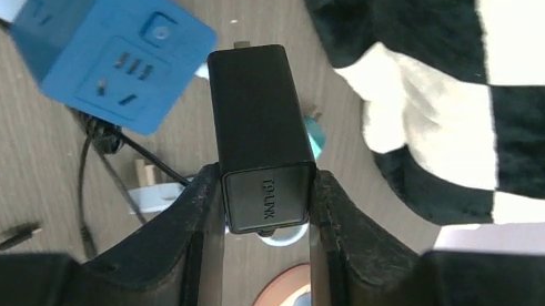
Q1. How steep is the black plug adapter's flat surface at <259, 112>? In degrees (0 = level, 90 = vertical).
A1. 79 degrees.

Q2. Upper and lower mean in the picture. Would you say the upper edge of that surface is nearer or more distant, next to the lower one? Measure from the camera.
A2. More distant.

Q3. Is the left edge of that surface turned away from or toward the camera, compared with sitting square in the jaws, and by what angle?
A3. Toward by 2 degrees.

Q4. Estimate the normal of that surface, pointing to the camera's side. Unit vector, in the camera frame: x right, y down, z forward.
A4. x=0.04, y=-0.60, z=-0.80

